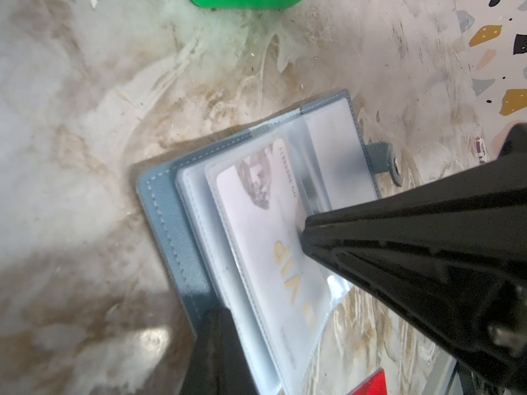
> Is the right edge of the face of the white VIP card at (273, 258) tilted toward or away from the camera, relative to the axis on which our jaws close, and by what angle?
38° away from the camera.
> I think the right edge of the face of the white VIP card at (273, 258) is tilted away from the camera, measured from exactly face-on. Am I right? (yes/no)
Yes.
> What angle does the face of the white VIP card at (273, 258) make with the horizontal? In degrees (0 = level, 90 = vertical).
4°.
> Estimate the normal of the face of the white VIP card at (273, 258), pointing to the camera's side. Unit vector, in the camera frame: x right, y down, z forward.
[0.74, -0.08, -0.66]
